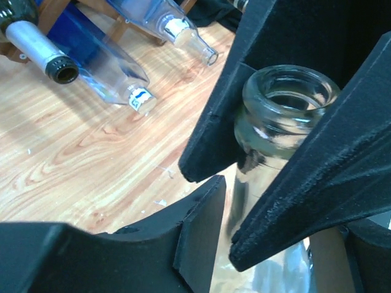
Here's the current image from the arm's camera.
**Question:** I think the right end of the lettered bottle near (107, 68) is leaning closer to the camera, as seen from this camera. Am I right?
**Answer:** yes

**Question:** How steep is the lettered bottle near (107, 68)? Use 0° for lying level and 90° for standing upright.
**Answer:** 6°

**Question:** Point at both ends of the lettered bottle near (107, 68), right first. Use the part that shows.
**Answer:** (150, 110) and (52, 15)

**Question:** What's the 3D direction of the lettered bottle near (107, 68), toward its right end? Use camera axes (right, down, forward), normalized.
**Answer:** x=0.70, y=0.69, z=-0.18

